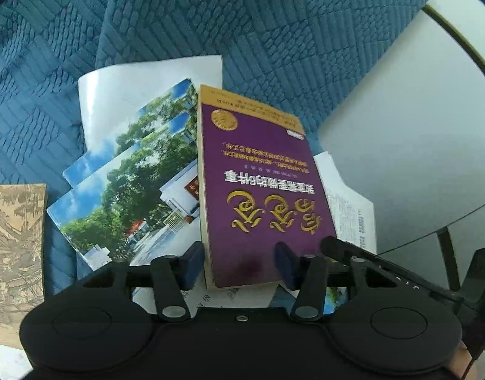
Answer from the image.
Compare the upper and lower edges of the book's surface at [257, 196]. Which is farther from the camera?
upper
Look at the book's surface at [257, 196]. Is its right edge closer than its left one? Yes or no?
no
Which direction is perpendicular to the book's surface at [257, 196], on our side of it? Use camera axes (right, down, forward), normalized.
[0.47, -0.41, -0.78]
